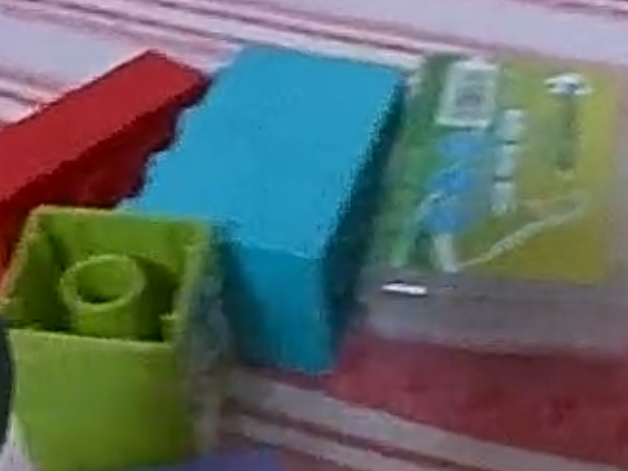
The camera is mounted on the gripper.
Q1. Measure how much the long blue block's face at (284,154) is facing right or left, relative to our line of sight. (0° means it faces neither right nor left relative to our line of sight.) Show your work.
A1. Normal (right, down, forward): (-0.06, -0.75, -0.66)
Result: Left by 7°

